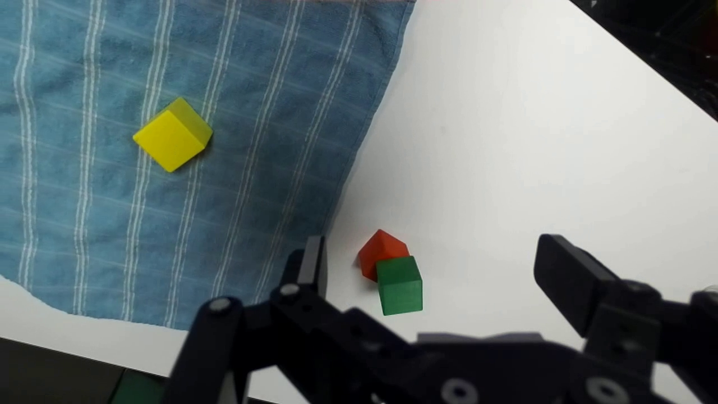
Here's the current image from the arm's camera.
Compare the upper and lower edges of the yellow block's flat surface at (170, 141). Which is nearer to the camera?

the upper edge

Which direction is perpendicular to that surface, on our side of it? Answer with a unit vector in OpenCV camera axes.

x=0.12, y=0.48, z=-0.87

